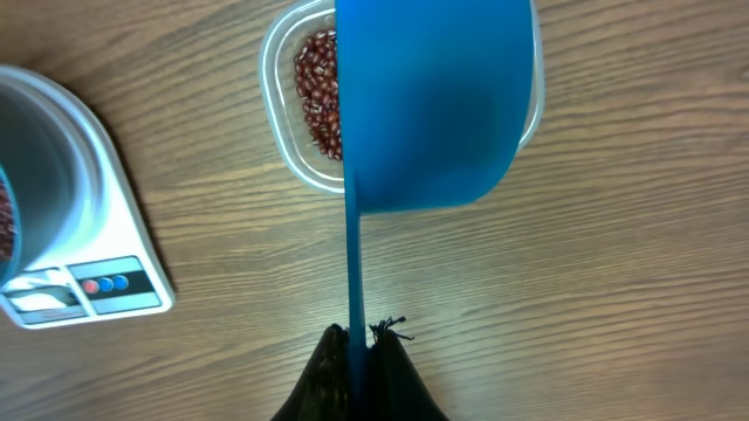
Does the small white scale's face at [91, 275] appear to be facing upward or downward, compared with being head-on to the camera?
down
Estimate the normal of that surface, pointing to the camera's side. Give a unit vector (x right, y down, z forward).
x=-0.02, y=0.39, z=-0.92
